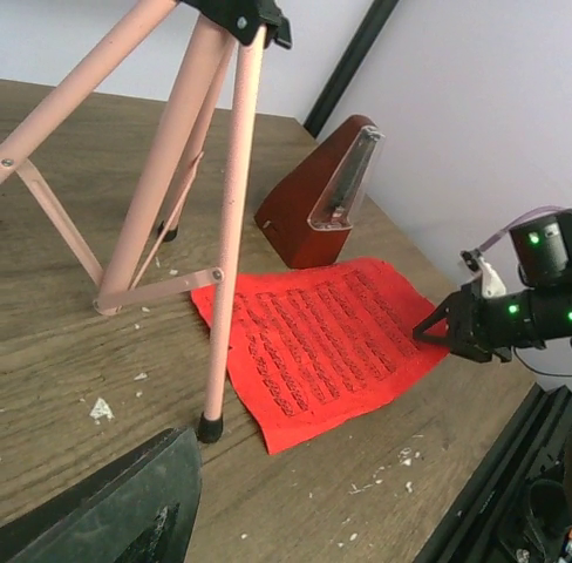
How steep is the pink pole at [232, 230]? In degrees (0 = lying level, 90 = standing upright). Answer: 67 degrees
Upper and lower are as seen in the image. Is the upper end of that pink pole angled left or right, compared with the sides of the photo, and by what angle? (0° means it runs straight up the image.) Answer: 6 degrees right
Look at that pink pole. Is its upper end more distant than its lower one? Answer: no
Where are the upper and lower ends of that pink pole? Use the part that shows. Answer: [255, 24] and [211, 425]
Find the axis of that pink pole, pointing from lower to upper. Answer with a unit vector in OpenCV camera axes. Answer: (0.15, -0.88, -0.45)
